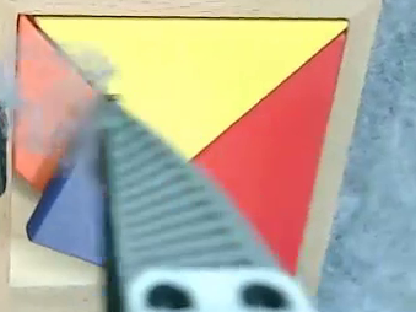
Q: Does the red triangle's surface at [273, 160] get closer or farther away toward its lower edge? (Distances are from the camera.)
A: Farther away
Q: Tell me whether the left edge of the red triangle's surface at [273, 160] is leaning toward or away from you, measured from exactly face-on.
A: Toward
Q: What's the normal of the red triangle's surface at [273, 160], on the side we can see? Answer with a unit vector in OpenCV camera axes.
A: (0.40, 0.45, -0.80)
